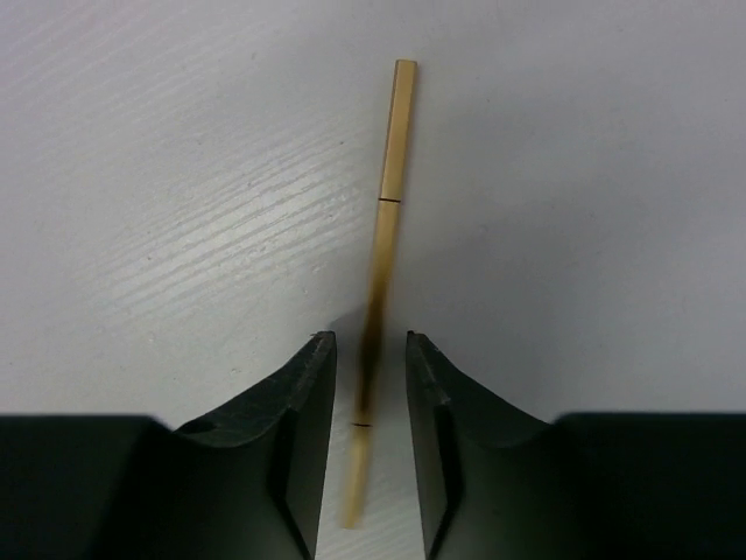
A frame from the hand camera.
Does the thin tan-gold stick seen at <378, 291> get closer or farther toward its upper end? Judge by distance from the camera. Closer
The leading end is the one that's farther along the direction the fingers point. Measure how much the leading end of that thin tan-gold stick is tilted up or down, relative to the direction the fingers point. 53° up
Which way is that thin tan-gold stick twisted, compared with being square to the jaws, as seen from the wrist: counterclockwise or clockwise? Clockwise
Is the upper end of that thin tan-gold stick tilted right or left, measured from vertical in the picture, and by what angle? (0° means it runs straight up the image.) 7° right
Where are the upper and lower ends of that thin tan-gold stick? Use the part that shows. <407, 60> and <348, 528>
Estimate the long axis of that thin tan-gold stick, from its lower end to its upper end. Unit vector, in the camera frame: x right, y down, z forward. x=0.12, y=-0.97, z=-0.20
